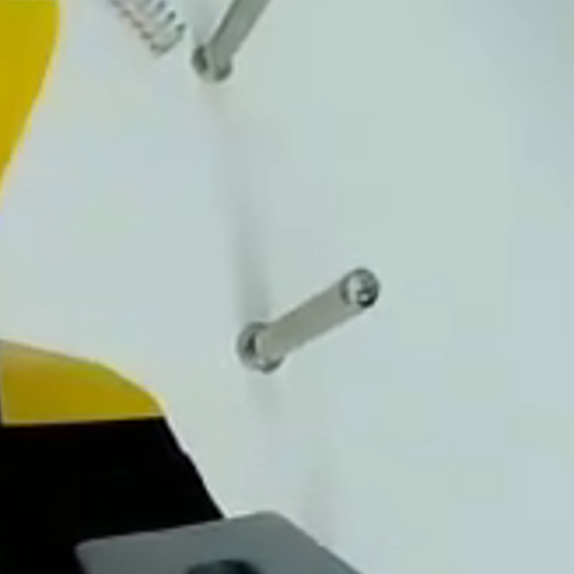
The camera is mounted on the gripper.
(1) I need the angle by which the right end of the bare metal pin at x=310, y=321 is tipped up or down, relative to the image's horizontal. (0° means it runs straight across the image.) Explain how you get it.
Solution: Ends: right x=376, y=279; left x=242, y=360
Result: 31 degrees up
